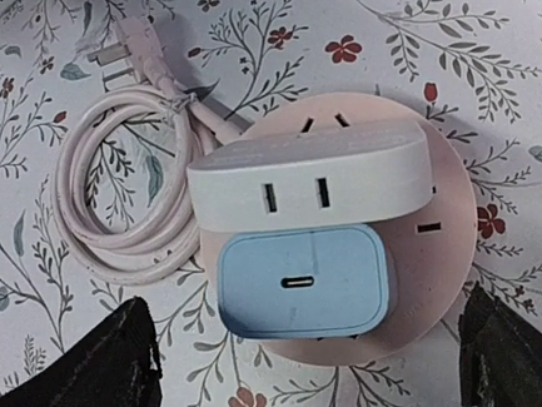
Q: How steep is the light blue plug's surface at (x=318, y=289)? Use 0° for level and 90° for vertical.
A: 1 degree.
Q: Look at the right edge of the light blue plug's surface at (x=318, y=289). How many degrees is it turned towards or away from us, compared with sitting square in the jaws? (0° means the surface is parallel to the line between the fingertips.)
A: Towards by 13 degrees.
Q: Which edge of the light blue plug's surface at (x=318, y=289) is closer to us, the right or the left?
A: Right.
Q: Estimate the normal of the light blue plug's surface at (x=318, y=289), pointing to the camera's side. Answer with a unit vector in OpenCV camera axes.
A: [-0.31, -0.22, -0.92]
